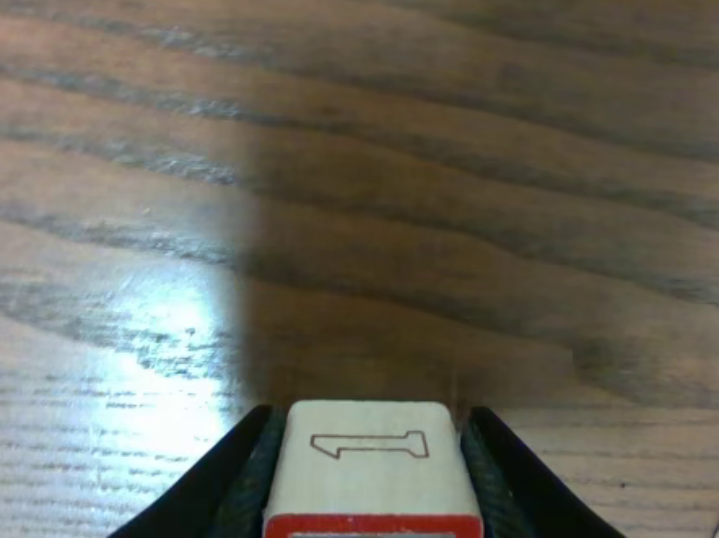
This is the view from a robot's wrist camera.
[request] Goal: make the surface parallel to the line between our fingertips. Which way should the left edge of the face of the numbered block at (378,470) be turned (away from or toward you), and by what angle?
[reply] turn it 3 degrees toward me
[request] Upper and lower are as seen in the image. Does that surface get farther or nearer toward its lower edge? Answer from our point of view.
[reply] nearer
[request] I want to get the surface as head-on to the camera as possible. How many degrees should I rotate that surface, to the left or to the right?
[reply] turn it 3 degrees right
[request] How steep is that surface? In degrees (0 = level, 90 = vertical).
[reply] 85 degrees
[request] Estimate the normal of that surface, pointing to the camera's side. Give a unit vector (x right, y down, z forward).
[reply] x=-0.05, y=-0.94, z=-0.35
